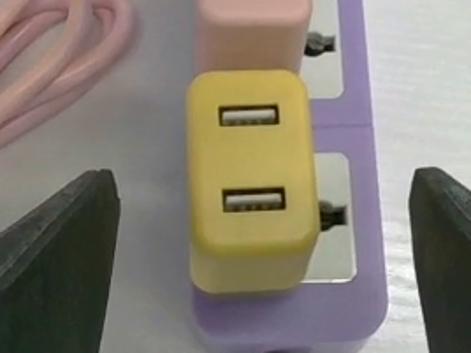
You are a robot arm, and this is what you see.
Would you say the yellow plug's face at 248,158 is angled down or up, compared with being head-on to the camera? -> Up
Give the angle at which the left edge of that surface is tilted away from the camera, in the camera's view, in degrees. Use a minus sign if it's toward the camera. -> -1
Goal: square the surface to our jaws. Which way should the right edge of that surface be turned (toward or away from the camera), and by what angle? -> Turn it 3 deg toward the camera
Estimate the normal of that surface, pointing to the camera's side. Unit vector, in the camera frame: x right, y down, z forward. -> x=0.00, y=-0.31, z=-0.95
